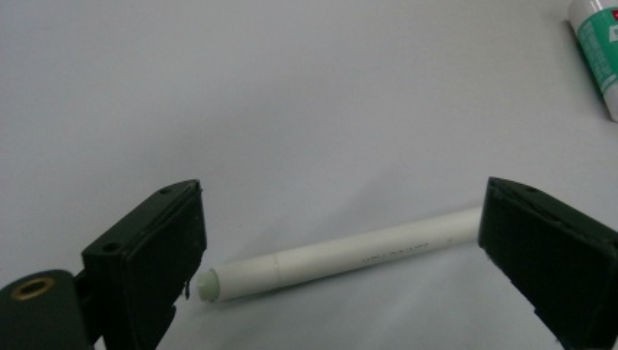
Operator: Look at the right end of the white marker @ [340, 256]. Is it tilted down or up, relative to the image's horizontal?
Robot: Up.
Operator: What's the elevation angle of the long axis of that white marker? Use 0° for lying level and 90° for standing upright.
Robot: 1°.
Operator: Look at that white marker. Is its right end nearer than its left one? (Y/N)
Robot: N
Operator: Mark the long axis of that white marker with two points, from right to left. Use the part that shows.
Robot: [485, 222] and [198, 288]
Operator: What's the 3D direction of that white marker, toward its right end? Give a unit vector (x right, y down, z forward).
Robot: [0.97, -0.17, 0.18]
